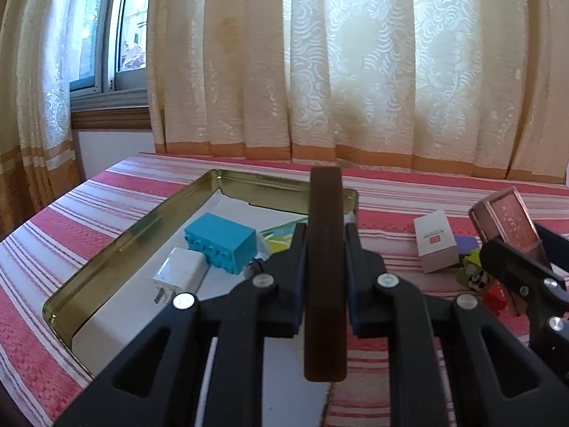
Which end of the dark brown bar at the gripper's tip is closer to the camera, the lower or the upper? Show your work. Ends: upper (x=327, y=166); lower (x=325, y=382)
Axis, lower to upper (right, down, forward): x=0.09, y=-0.89, z=0.44
Result: The lower end
